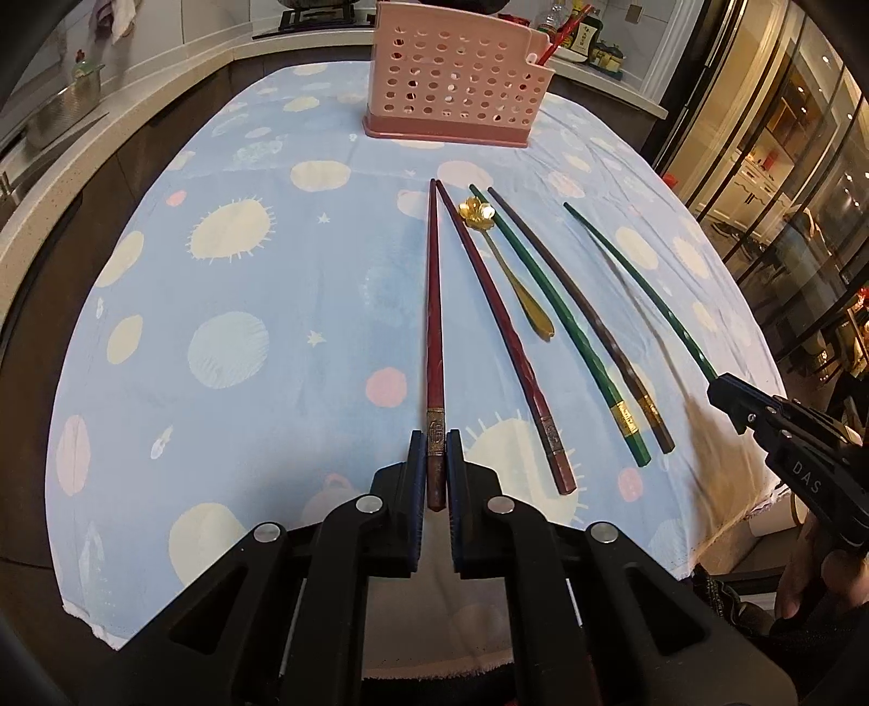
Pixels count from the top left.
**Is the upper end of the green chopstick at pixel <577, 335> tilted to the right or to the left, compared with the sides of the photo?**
To the left

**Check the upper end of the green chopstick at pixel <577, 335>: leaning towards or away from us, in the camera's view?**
Away from us

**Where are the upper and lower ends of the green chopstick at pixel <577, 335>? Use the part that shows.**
<493, 213> and <645, 465>

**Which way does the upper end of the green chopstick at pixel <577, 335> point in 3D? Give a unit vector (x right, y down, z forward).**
(-0.36, -0.84, 0.41)

